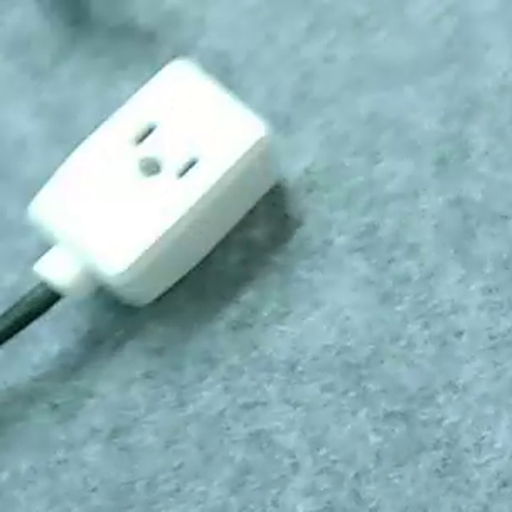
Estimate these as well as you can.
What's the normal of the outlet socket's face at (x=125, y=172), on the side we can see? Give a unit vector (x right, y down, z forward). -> (-0.20, -0.32, -0.93)
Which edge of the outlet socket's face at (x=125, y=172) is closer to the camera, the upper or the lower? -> lower
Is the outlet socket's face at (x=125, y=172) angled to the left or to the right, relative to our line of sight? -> left
